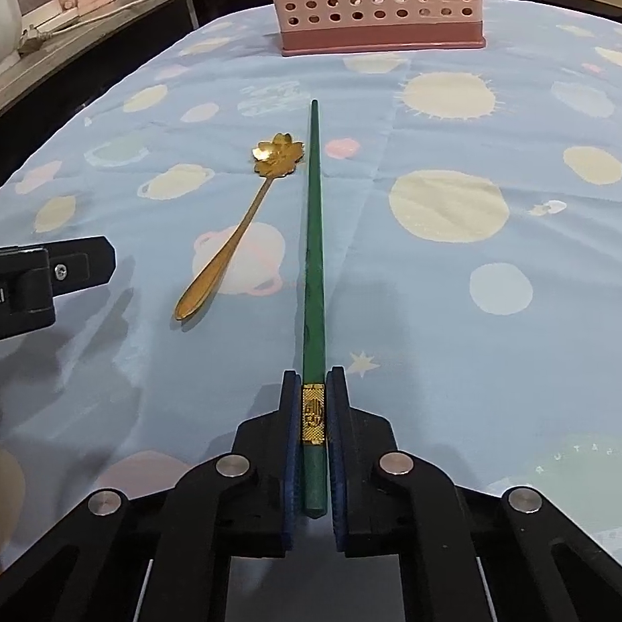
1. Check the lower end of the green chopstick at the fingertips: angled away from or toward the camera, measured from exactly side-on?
toward
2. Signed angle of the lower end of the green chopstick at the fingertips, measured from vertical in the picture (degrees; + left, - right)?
0
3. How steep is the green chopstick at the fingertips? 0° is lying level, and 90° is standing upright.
4°
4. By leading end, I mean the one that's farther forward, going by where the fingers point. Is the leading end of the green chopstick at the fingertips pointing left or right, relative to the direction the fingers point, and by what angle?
0°
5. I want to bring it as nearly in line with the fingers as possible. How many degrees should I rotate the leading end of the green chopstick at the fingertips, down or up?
turn it 31° down
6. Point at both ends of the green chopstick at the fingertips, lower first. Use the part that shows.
column 314, row 517 and column 313, row 100
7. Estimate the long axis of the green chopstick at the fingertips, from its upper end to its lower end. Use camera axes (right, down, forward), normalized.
(0.00, 0.76, -0.65)
